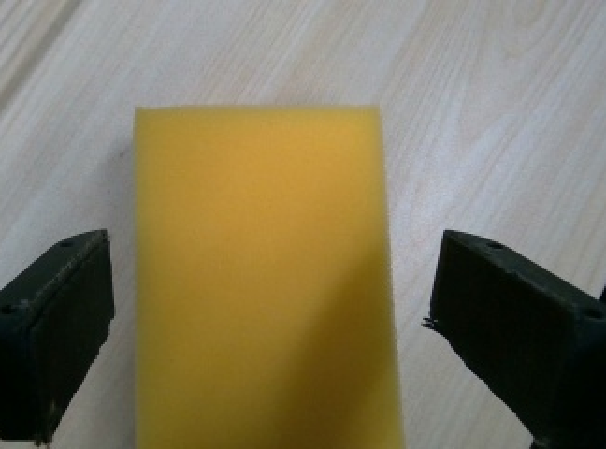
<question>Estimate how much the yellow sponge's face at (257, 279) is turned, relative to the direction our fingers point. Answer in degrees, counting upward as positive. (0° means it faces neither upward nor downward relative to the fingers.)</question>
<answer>23</answer>
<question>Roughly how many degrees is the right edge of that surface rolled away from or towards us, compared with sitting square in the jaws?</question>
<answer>Away by 2 deg.</answer>
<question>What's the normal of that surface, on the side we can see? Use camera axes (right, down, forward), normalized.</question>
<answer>[0.19, -0.10, -0.98]</answer>
